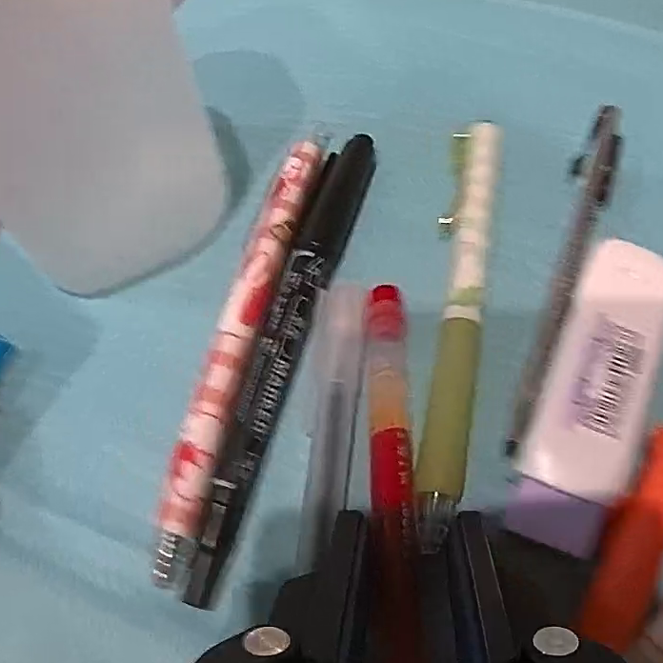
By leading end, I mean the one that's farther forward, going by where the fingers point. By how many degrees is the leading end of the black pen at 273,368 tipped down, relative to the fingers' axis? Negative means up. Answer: -53
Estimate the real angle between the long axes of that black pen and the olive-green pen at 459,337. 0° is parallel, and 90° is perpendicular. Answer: 6 degrees
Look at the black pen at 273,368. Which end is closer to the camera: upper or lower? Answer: The lower end
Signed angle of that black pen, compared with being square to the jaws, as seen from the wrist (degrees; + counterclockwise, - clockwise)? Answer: -17
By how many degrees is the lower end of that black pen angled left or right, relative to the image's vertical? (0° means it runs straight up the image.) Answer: 19 degrees left
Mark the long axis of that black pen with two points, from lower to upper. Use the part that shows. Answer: 197,607 and 364,134
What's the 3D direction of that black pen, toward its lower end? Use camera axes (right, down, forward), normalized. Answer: (-0.29, 0.87, -0.40)
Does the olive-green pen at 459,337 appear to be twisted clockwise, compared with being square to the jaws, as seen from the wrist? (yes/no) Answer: Yes
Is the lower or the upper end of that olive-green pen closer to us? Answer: The lower end
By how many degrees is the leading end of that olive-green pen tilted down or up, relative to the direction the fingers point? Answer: 50 degrees up
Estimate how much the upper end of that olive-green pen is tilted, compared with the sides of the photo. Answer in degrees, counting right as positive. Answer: 7
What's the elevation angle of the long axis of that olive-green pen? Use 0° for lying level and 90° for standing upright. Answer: 1 degree
